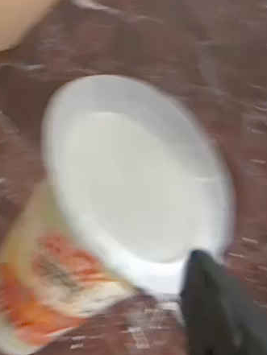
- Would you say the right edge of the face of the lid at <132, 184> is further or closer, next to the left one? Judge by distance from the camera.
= Further.
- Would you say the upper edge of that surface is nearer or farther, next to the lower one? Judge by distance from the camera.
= Farther.
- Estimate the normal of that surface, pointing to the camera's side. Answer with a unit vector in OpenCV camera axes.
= (0.55, -0.49, -0.67)
